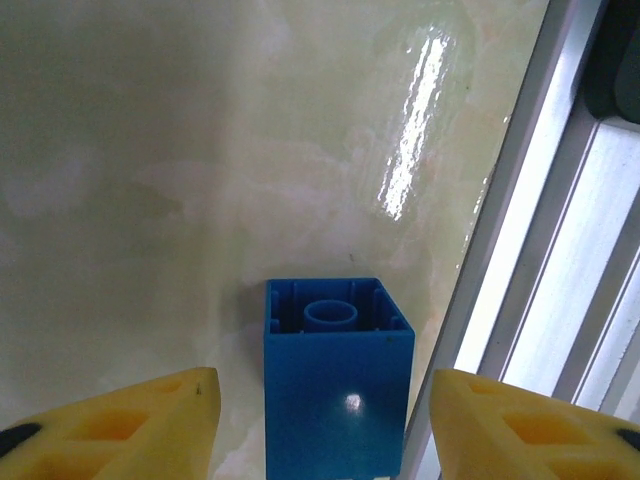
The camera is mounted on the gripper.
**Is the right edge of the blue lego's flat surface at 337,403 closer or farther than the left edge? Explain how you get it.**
Normal (right, down, forward): (0.14, 0.23, -0.96)
Result: Farther

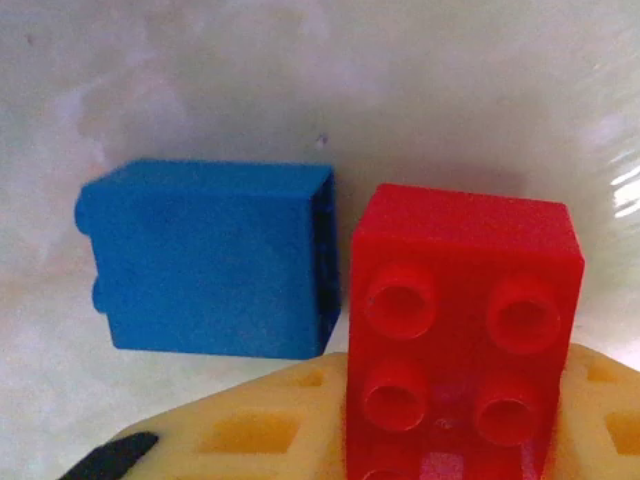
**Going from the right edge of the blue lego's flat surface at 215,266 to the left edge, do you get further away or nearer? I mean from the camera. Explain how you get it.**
Normal (right, down, forward): (-0.26, 0.42, -0.87)
Result: Further away

